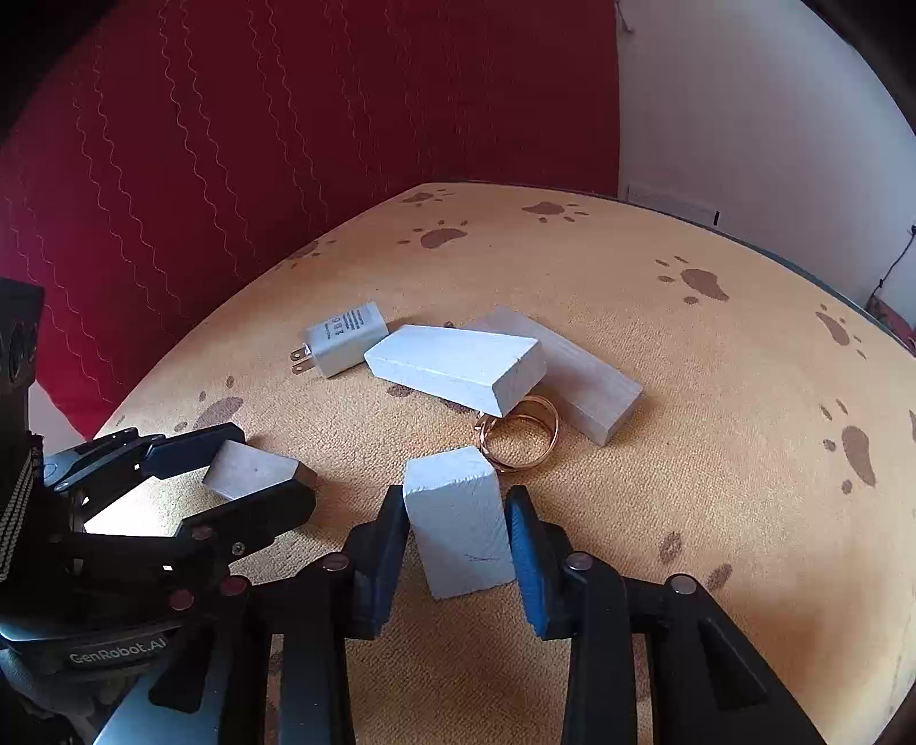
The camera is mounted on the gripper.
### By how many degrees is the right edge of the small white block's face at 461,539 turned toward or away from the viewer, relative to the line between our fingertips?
3 degrees away

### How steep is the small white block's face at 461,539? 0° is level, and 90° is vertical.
42 degrees

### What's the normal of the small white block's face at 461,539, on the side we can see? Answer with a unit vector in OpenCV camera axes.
x=0.05, y=-0.06, z=-1.00

